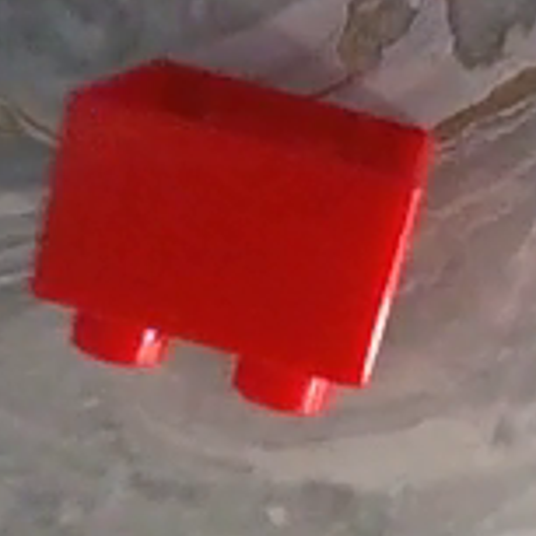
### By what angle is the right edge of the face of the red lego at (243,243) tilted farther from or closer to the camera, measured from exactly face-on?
Closer by 12°

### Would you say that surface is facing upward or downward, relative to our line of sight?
Down

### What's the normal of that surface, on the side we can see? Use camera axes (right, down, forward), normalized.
(-0.18, 0.25, -0.95)

